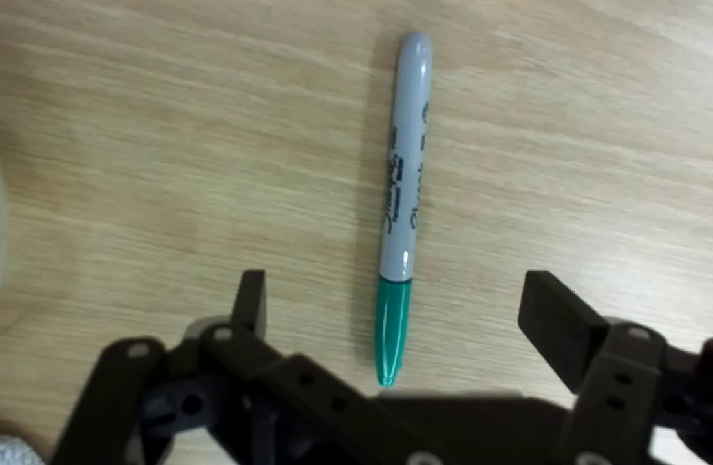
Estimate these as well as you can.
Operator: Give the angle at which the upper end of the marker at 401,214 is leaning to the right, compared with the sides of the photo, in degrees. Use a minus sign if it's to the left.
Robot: 5
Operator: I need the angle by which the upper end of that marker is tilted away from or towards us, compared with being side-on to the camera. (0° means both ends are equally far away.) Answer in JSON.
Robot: {"direction": "towards", "degrees": 21}
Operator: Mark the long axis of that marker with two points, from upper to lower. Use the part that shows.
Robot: 417,32 and 386,388
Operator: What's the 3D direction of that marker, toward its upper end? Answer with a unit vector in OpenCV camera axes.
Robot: [0.05, -0.93, -0.36]
